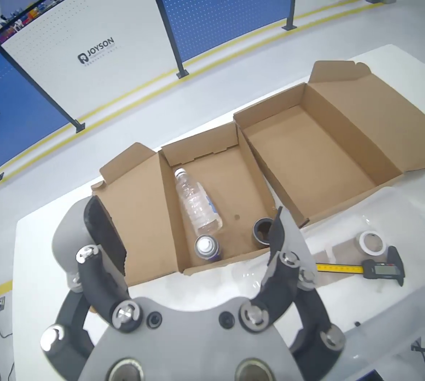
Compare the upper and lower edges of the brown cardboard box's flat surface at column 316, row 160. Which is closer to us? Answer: lower
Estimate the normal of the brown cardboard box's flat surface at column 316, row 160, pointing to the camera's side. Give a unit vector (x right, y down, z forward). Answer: x=-0.14, y=-0.42, z=-0.90
